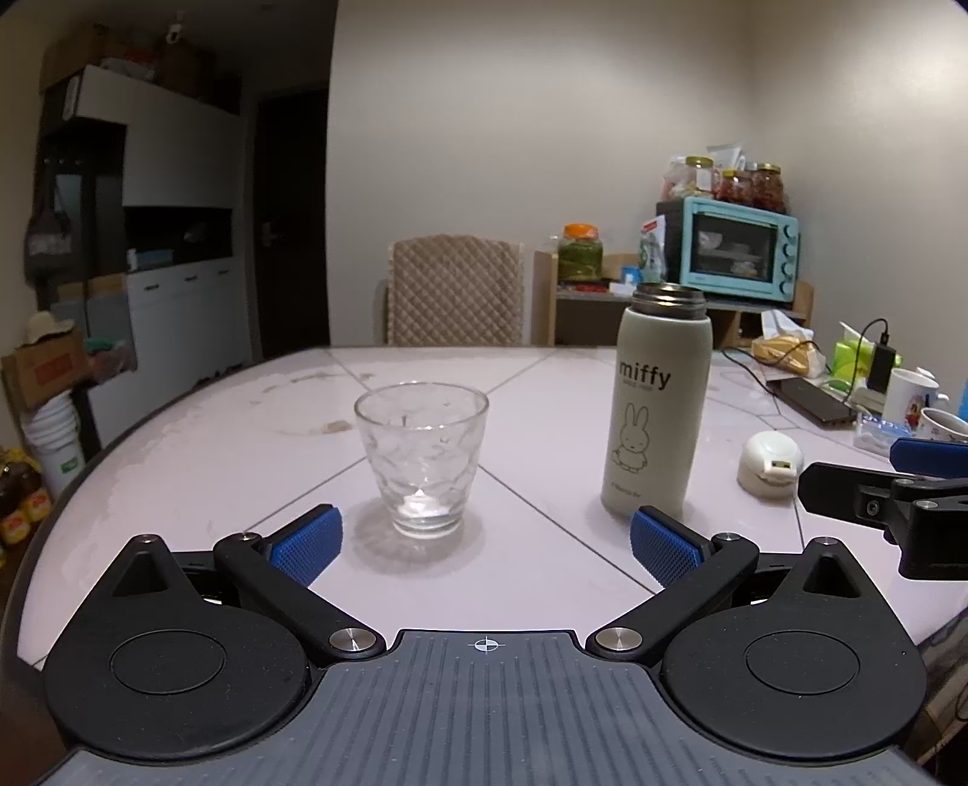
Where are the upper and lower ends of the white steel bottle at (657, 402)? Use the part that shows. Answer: (668, 283) and (637, 519)
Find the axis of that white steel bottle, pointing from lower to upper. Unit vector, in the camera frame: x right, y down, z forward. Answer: [0.01, -0.95, -0.30]
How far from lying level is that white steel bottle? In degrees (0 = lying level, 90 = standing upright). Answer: 89 deg
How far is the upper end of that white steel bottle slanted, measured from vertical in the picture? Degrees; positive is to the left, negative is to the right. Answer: -7
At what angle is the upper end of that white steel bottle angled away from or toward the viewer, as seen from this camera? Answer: toward by 18 deg
